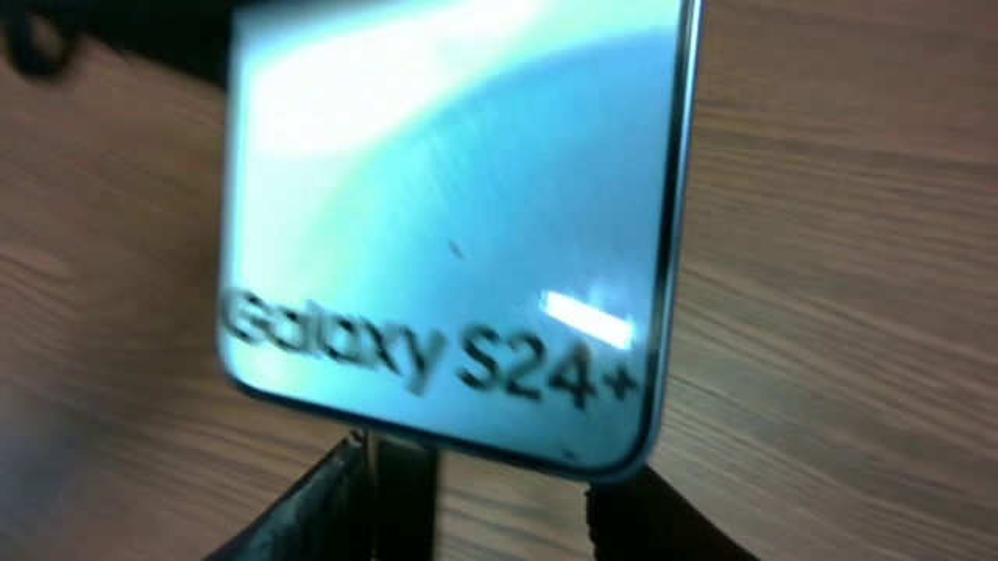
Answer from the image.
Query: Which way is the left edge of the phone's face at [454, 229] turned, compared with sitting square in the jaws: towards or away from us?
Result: Away from us
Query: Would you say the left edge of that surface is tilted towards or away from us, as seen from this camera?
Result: Away from us
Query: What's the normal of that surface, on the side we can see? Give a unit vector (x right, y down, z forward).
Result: x=-0.34, y=0.03, z=-0.94
